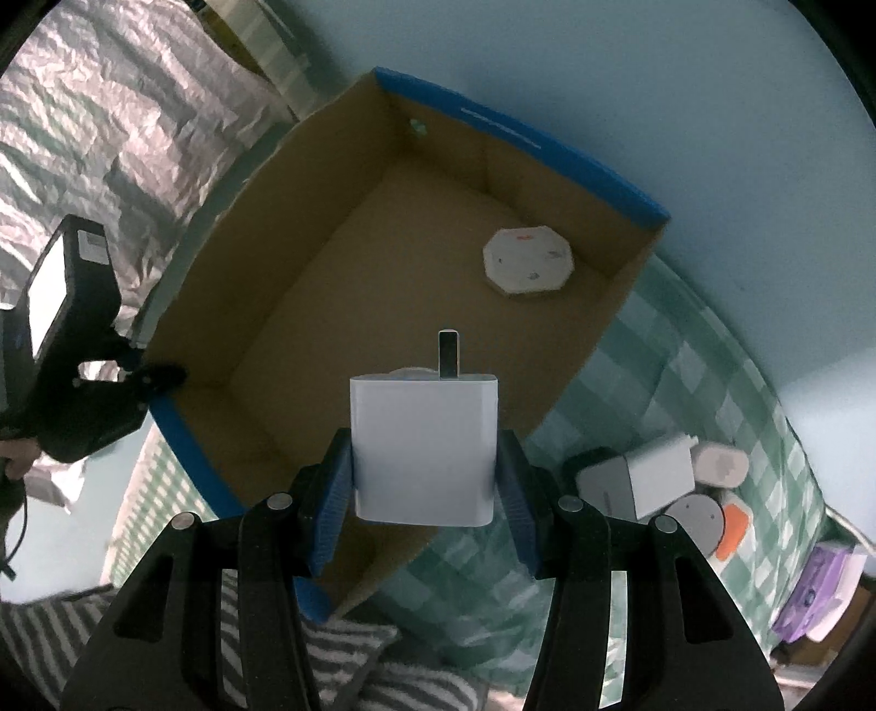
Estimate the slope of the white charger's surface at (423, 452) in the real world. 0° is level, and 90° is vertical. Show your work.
Normal (right, down, forward): [-0.06, -0.04, -1.00]
Up: [-0.15, -0.11, -0.98]
Result: 7°

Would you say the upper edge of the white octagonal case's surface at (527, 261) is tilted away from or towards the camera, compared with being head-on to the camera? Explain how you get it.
Normal (right, down, forward): [-0.15, -0.08, -0.99]
Result: away from the camera

